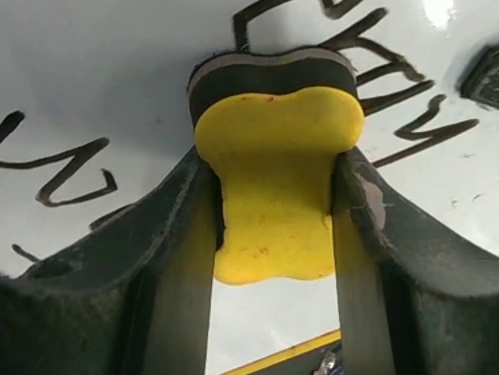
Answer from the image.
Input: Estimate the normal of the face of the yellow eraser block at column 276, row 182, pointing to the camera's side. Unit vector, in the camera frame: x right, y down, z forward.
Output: x=0.04, y=0.62, z=-0.78
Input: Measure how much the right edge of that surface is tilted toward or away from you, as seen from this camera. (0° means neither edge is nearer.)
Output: 6° away
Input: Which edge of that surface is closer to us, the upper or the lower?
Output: upper
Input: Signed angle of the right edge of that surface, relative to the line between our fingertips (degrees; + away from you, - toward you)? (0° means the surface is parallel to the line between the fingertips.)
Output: 5
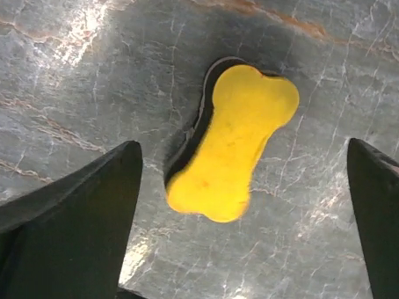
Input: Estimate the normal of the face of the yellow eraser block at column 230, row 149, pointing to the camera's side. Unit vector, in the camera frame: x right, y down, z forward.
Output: x=0.00, y=0.45, z=-0.90
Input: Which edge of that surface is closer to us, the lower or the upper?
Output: upper
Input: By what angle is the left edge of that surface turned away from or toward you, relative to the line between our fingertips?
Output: 7° toward
